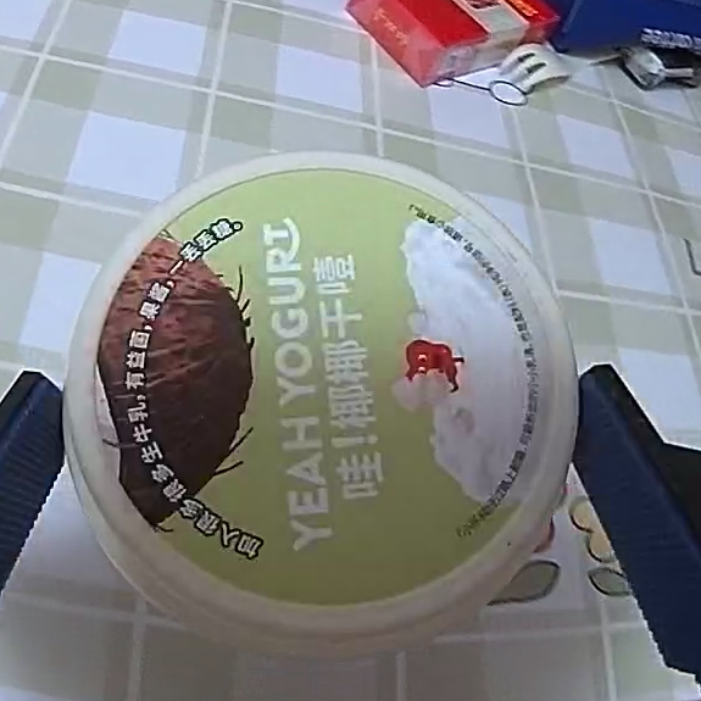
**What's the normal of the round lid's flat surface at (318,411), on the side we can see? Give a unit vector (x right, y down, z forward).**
x=0.13, y=-0.32, z=-0.94

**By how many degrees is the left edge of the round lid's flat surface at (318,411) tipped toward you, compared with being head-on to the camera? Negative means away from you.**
6

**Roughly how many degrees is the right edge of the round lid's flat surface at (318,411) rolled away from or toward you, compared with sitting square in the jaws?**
4° away from me.

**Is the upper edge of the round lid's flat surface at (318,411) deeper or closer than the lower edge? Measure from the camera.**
Deeper.

